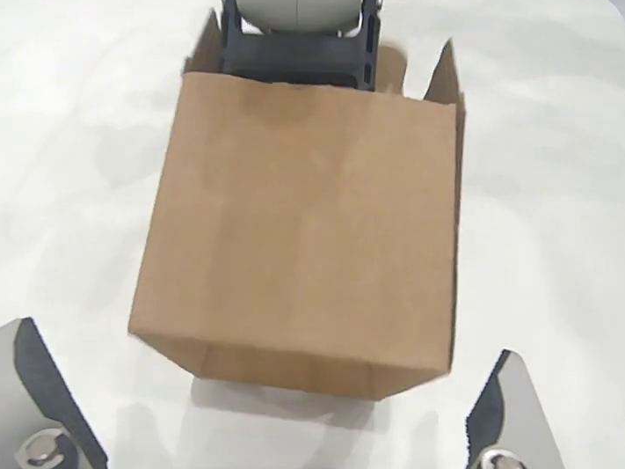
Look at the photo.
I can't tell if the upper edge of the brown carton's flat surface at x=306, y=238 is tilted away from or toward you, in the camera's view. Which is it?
away from me
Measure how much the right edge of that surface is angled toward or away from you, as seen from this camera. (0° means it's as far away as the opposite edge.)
away from me by 3°
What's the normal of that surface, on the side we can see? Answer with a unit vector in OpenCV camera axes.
[0.07, -0.45, -0.89]
